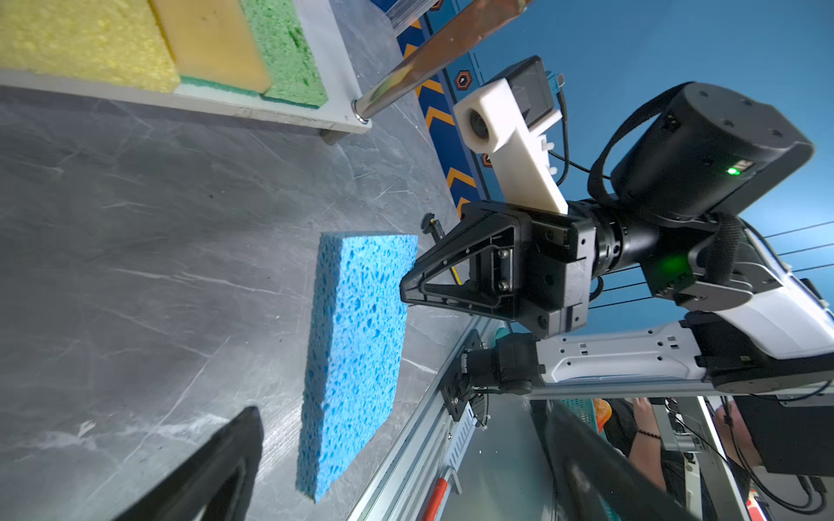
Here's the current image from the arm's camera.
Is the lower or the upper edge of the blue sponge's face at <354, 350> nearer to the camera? upper
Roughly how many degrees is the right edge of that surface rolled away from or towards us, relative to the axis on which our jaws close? 59° away
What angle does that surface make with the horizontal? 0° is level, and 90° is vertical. 29°
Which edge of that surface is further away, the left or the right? right
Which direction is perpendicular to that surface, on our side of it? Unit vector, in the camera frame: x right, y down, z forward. x=0.88, y=0.22, z=-0.41
